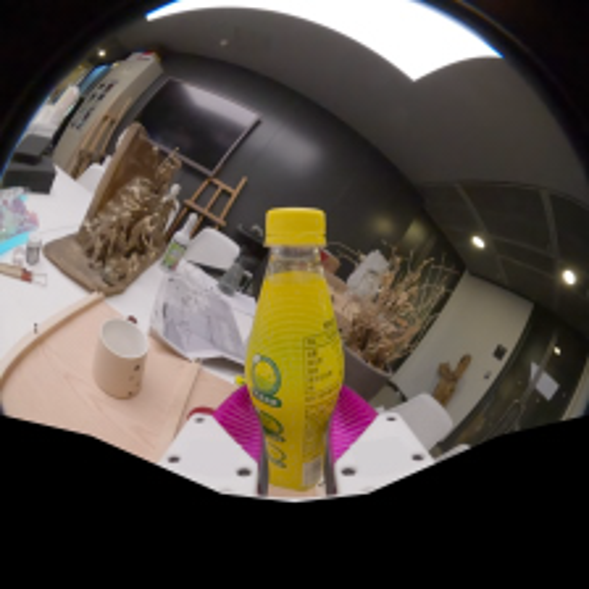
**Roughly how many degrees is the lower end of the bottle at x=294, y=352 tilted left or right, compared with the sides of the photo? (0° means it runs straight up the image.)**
0 deg

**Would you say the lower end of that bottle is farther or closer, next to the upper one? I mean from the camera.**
farther

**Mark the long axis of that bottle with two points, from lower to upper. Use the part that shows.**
x=294, y=490 and x=294, y=208

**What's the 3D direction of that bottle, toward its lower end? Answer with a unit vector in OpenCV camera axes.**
(0.00, 1.00, 0.09)

